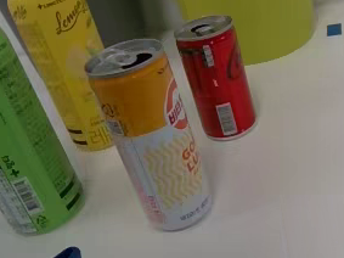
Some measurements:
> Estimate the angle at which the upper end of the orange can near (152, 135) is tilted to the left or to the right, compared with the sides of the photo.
To the left by 19 degrees.
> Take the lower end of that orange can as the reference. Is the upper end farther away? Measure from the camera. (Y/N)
N
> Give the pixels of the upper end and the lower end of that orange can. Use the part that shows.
(121, 42) and (184, 227)
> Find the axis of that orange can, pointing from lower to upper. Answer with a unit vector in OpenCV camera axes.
(-0.26, -0.84, -0.48)
